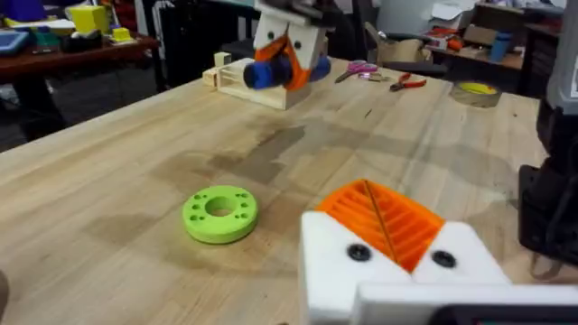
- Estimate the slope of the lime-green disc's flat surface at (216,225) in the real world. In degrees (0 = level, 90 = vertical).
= 1°
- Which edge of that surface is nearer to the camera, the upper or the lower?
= the lower edge
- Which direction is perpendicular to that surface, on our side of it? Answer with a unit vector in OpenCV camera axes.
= (0.05, -0.83, -0.56)
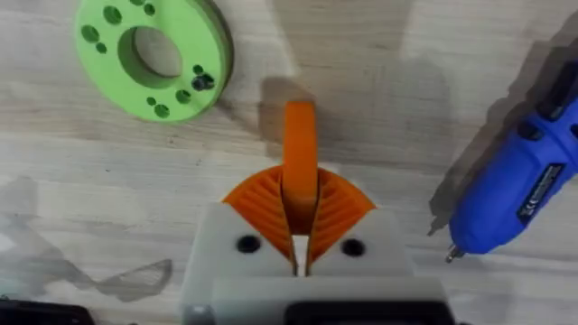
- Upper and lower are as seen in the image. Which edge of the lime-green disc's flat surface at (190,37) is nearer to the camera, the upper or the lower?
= the upper edge
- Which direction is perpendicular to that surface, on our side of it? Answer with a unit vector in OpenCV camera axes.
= (-0.05, 0.58, -0.81)
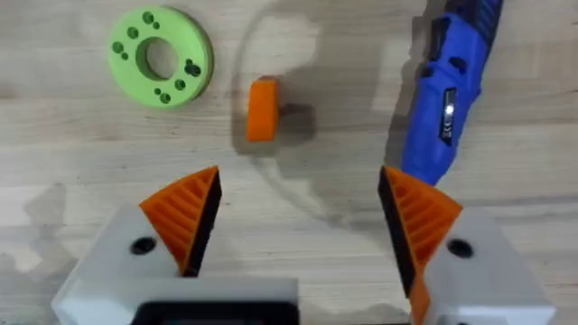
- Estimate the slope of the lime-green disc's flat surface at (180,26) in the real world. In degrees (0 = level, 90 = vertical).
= 1°
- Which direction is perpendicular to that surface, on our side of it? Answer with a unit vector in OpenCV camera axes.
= (-0.02, 0.29, -0.96)
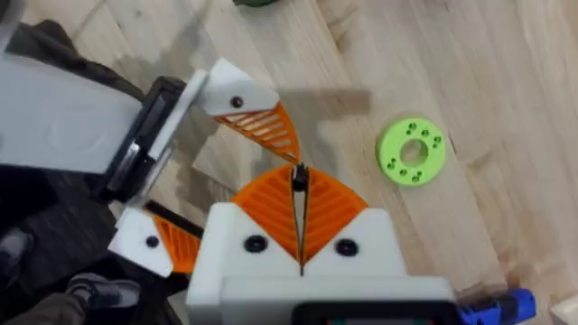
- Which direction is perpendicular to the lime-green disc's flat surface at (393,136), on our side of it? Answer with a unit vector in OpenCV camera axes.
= (0.04, 0.19, -0.98)
